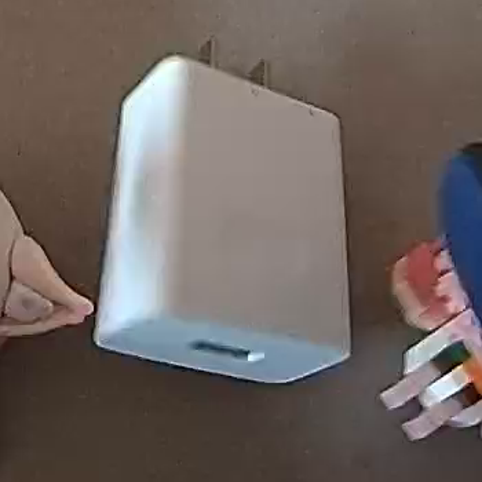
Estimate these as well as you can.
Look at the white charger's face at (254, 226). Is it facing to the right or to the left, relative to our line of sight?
Right.

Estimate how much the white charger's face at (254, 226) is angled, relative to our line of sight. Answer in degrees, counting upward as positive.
16

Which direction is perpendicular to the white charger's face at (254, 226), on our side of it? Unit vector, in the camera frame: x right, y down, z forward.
x=0.55, y=-0.22, z=-0.80

